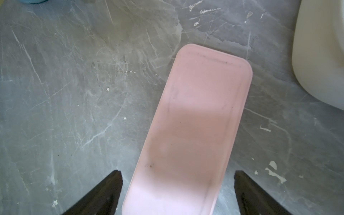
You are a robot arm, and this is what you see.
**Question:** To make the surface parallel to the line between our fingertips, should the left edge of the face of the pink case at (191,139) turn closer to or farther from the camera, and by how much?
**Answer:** turn it closer to the camera by 5 degrees

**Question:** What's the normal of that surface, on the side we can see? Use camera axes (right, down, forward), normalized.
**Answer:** x=-0.12, y=-0.12, z=-0.99

